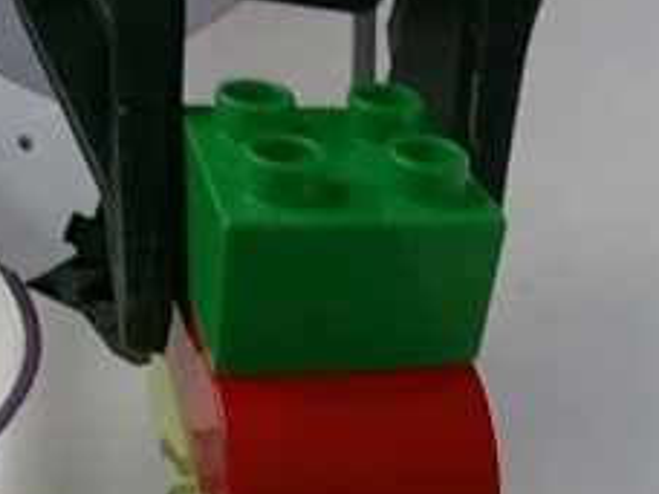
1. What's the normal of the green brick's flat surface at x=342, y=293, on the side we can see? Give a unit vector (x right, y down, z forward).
x=0.21, y=0.52, z=-0.83
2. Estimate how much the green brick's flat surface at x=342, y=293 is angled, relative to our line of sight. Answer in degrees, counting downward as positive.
34
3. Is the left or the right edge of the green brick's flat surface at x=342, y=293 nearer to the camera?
left
